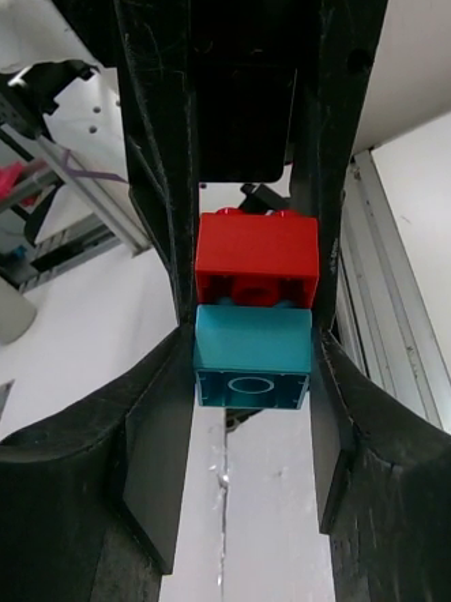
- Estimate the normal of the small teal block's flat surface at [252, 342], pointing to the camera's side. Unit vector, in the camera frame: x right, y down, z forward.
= (-0.04, -0.42, -0.91)
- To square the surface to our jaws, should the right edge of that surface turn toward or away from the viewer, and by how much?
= Turn it 2° toward the viewer.
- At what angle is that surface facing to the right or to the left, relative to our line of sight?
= 0°.
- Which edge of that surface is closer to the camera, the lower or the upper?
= Lower.
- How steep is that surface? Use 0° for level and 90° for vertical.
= 35°.
